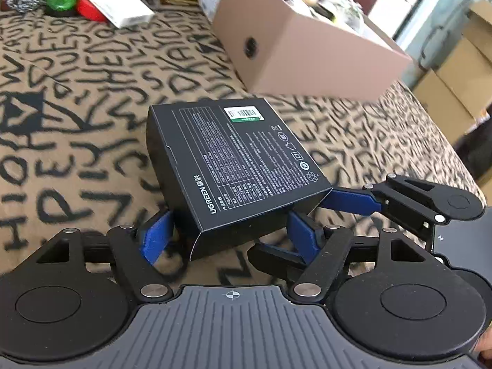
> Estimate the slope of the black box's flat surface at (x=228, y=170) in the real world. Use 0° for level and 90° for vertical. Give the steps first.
Normal (right, down, forward): (0.30, -0.57, -0.77)
Up: (0.39, -0.52, -0.76)
Result: 6 degrees
